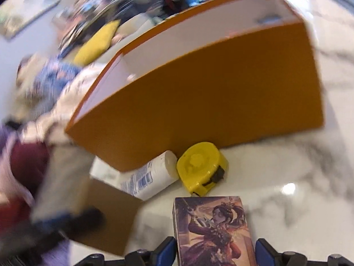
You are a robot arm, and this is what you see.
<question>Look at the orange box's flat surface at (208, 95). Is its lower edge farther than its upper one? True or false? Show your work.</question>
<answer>Normal (right, down, forward): (-0.18, 0.74, -0.64)
Result: true</answer>
